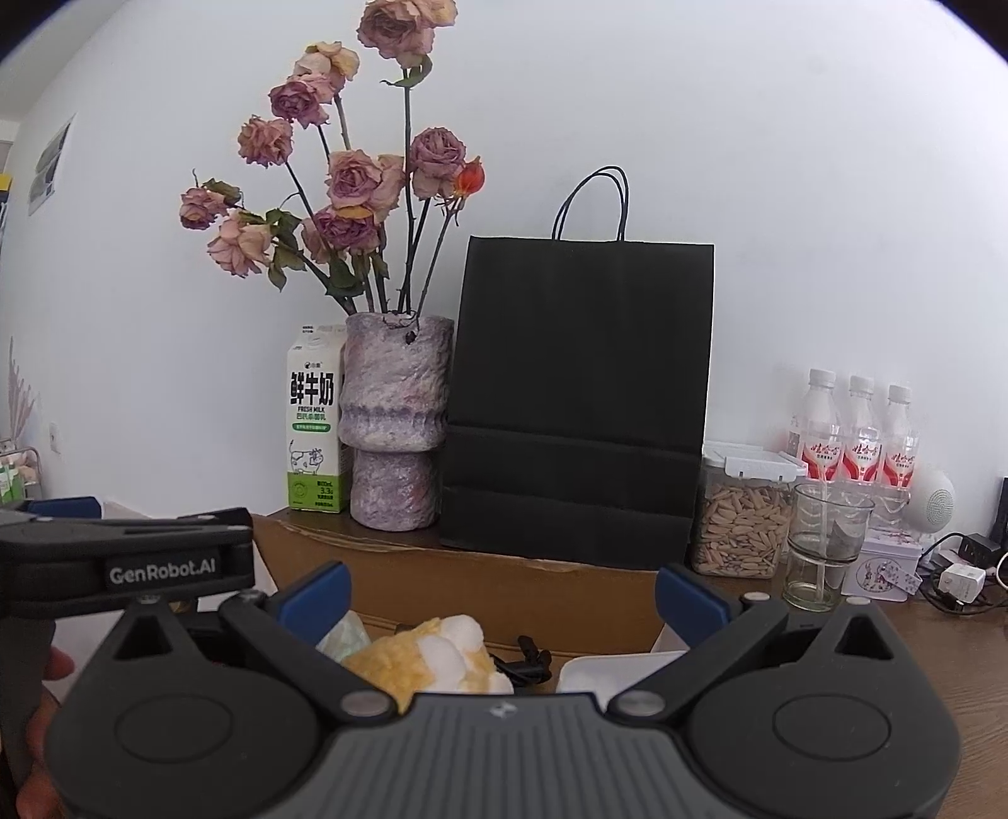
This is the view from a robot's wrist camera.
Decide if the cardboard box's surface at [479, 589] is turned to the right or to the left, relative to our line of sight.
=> left
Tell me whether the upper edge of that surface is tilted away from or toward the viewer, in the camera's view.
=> toward
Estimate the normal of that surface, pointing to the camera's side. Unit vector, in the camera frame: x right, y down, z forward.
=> [-0.16, 0.11, -0.98]
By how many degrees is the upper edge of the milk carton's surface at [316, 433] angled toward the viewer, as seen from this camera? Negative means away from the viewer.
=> 8
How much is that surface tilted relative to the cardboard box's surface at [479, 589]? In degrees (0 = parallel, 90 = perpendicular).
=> 10 degrees
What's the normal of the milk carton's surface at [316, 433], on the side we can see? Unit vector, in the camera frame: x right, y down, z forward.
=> [0.01, 0.08, -1.00]
